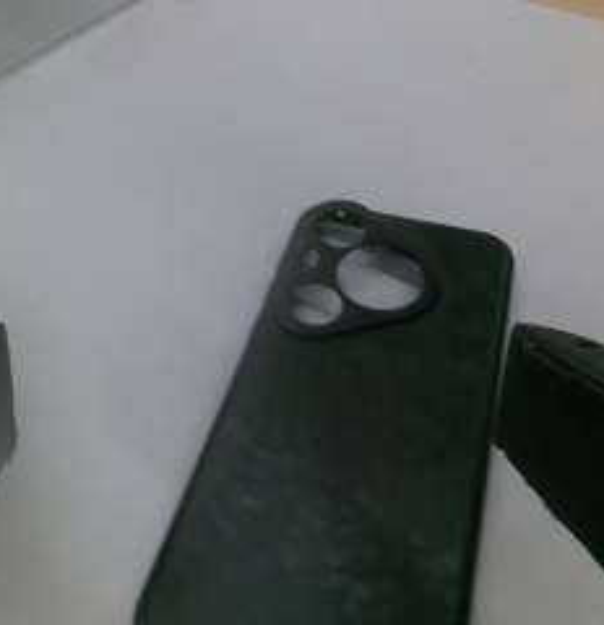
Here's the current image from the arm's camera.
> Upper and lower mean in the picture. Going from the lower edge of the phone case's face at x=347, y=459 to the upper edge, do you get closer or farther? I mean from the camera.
Farther.
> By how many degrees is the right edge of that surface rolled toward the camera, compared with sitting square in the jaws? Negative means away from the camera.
7
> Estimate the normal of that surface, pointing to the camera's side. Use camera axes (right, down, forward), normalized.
(0.03, -0.57, -0.82)
